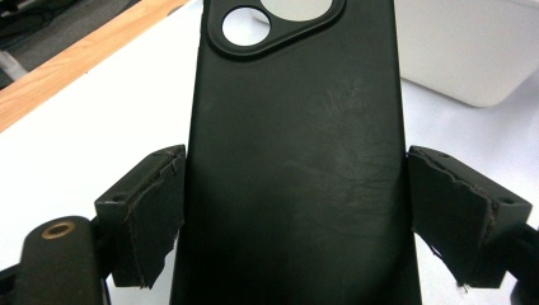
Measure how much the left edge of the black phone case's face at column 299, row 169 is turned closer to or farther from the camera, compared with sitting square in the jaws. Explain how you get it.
Normal (right, down, forward): x=-0.04, y=-0.20, z=-0.98
Line between the fingertips: x=1.00, y=0.00, z=0.00
Result: farther by 2 deg

